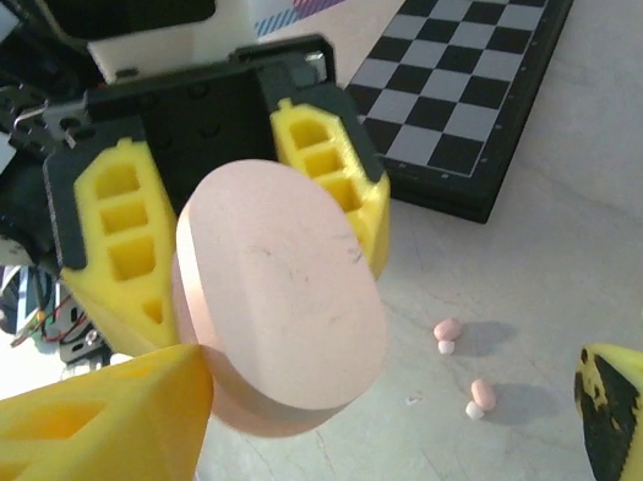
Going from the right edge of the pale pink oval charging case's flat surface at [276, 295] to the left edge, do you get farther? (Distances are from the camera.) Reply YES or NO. NO
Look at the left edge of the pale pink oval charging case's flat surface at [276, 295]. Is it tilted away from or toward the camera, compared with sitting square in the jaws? toward
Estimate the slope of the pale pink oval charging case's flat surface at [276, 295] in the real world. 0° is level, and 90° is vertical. 37 degrees
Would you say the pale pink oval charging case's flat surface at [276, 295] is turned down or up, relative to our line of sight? up
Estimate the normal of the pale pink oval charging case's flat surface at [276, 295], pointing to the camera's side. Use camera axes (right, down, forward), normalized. [0.34, -0.49, -0.81]
